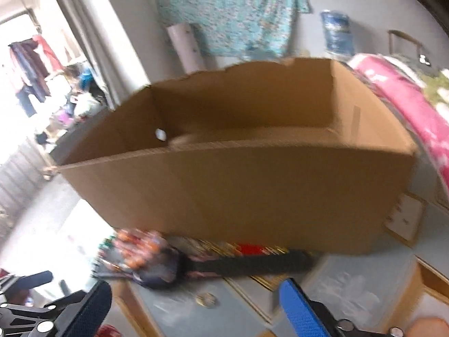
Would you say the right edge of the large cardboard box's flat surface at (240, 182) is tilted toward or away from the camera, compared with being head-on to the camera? Toward
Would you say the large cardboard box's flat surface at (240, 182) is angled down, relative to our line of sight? Yes
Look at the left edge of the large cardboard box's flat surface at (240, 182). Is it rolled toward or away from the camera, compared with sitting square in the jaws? Away
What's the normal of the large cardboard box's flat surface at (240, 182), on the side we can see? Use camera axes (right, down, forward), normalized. (-0.22, 0.69, -0.69)
